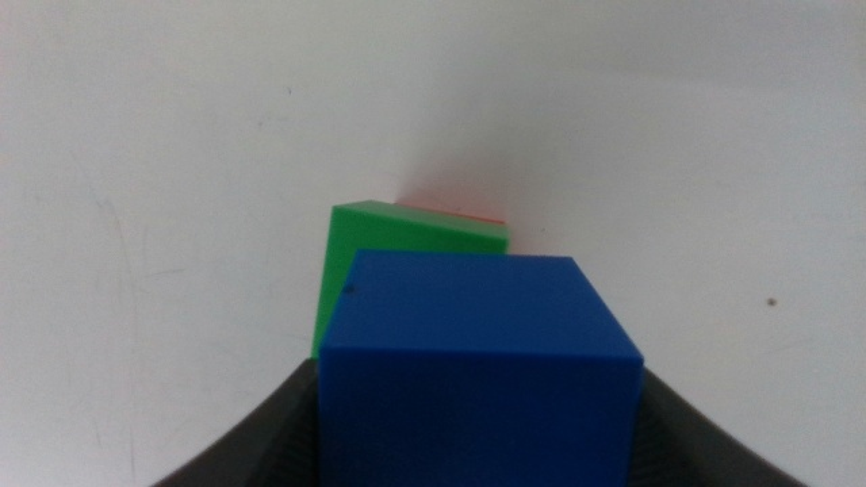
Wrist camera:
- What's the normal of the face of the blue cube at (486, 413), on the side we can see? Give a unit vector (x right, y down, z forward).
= (0.05, 0.18, -0.98)
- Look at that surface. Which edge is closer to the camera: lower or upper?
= upper
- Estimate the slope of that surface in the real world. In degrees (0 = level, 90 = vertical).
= 11°
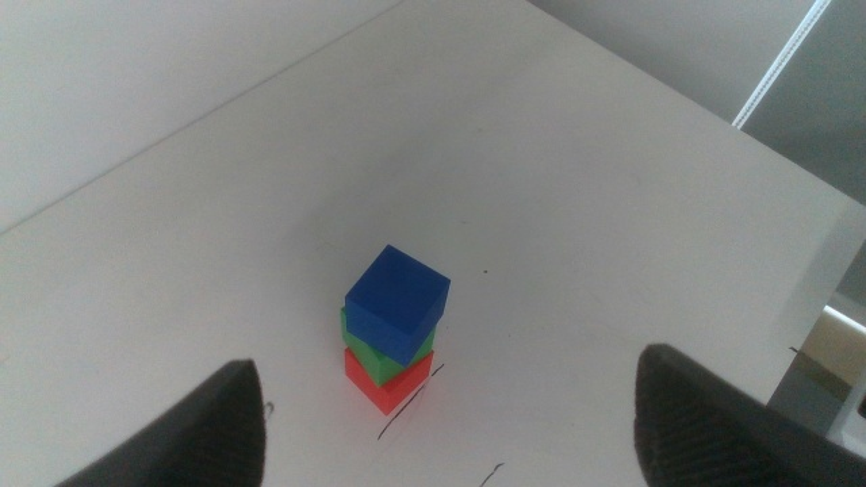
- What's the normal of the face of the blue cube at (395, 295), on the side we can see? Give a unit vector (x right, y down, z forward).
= (0.04, -0.50, -0.86)
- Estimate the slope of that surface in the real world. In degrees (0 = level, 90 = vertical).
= 5°
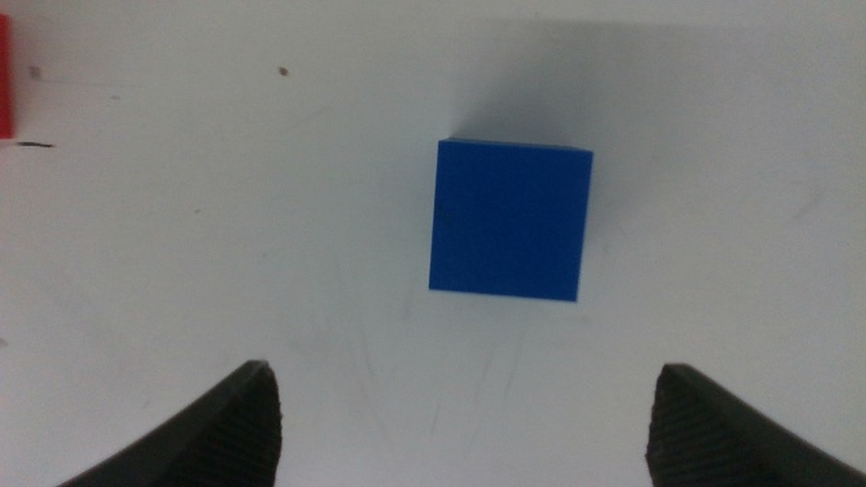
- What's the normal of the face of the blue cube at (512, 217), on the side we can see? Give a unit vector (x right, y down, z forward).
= (-0.07, 0.12, -0.99)
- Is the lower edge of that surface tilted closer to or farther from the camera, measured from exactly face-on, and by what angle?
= farther by 4°
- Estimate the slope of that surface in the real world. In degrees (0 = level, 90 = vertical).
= 1°
